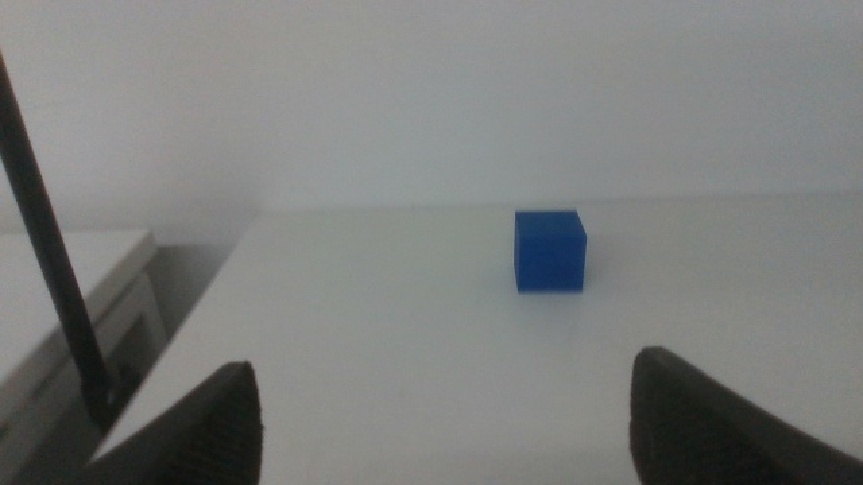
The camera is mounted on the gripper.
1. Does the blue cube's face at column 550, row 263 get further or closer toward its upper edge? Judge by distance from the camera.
Closer.
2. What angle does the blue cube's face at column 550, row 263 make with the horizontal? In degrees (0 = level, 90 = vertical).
88 deg.
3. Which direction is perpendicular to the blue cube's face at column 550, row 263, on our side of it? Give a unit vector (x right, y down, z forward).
[-0.08, 0.48, -0.87]
